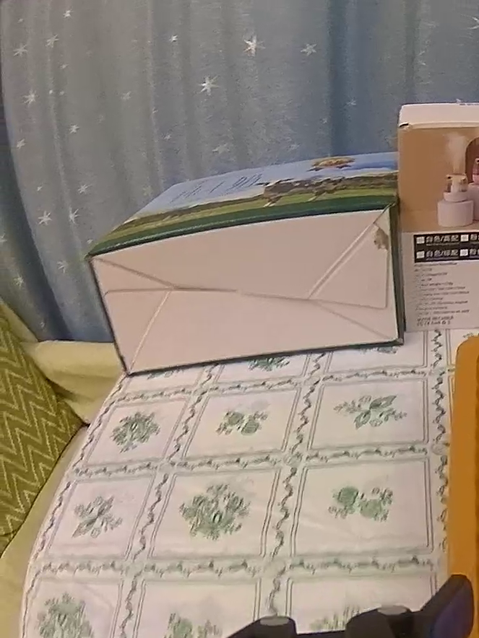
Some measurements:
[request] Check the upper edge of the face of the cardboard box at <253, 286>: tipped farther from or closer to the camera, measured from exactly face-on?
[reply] Closer to the camera.
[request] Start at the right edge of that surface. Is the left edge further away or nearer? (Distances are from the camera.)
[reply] Further away.
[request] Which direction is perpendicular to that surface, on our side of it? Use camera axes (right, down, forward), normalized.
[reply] (-0.27, 0.46, -0.85)
